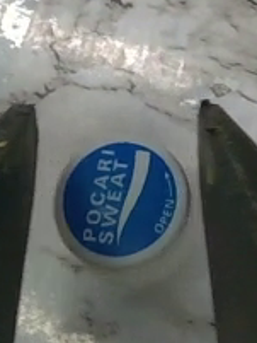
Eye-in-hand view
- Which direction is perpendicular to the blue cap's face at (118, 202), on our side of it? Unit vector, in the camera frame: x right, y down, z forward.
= x=-0.10, y=0.39, z=-0.92
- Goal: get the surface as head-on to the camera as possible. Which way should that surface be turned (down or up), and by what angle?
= Turn it up by 25 degrees.
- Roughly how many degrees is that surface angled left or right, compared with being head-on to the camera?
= Left by 7 degrees.
